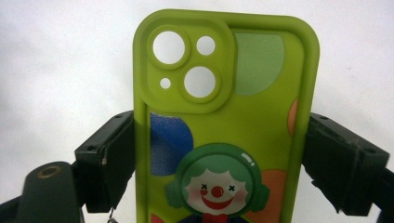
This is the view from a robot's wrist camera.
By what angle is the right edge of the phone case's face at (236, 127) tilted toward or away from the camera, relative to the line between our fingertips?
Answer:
0 degrees.
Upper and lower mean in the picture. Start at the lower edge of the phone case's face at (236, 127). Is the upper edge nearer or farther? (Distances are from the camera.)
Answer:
Nearer.
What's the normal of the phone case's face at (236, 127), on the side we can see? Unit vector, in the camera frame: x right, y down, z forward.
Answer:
(0.01, 0.17, -0.99)
